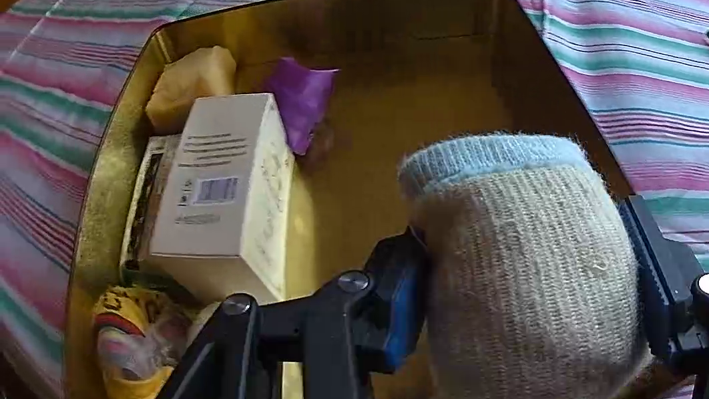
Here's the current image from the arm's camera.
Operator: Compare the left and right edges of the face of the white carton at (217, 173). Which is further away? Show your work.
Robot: Normal (right, down, forward): x=-0.18, y=-0.55, z=-0.81
Result: Left
